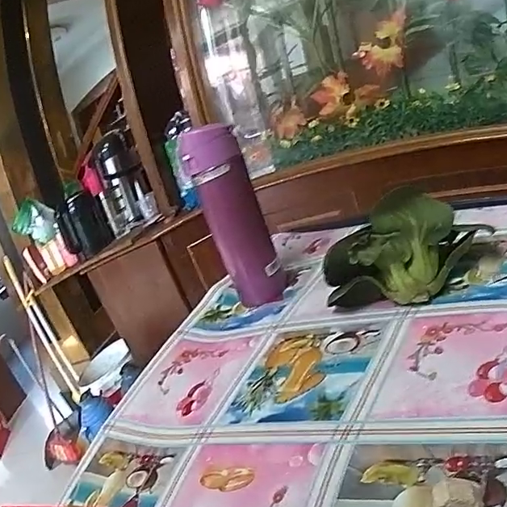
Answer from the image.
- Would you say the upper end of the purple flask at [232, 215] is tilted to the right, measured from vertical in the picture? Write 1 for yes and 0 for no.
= 0
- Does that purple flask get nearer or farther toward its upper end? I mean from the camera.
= nearer
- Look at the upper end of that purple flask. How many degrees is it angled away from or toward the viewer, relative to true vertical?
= 1 deg away from the viewer
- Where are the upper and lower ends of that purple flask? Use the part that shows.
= [200, 123] and [270, 305]
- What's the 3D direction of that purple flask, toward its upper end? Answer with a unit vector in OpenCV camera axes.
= x=-0.41, y=-0.87, z=-0.27
